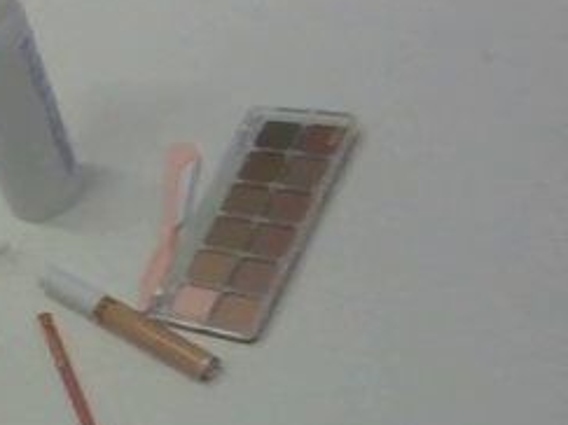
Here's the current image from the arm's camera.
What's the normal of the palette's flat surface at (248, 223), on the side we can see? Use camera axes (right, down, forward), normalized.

x=-0.09, y=-0.62, z=-0.78

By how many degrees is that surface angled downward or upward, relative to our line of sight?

up by 38°

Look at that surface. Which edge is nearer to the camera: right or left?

right

